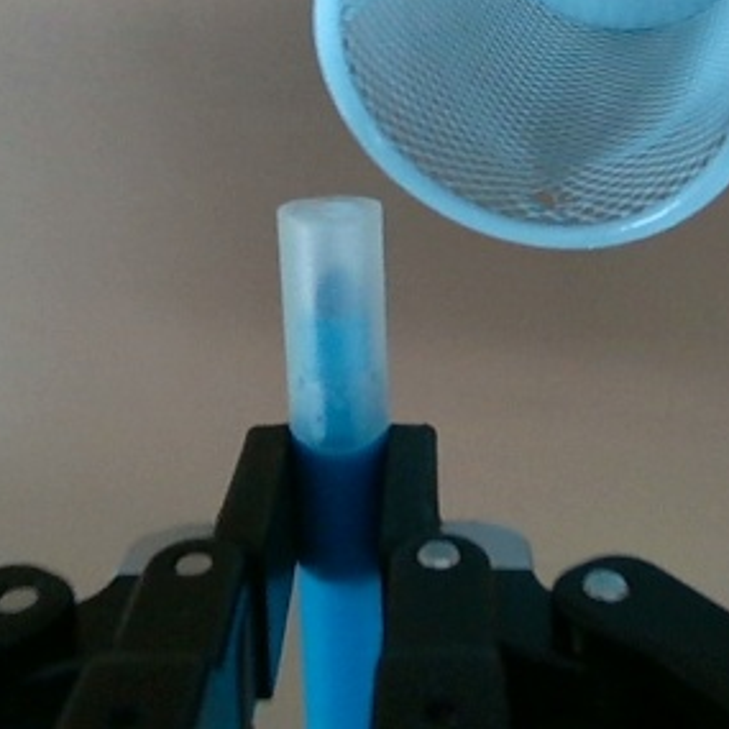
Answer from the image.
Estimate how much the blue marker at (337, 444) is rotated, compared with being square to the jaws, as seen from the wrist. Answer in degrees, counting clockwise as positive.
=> 0
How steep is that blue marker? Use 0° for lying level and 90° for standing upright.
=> 24 deg
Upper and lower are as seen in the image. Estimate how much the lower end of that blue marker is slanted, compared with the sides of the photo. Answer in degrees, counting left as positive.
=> -2
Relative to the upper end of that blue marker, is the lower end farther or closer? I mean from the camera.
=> farther
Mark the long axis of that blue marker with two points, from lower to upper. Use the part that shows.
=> (344, 728) and (330, 198)
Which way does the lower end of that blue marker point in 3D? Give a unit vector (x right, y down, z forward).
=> x=0.03, y=0.94, z=0.34
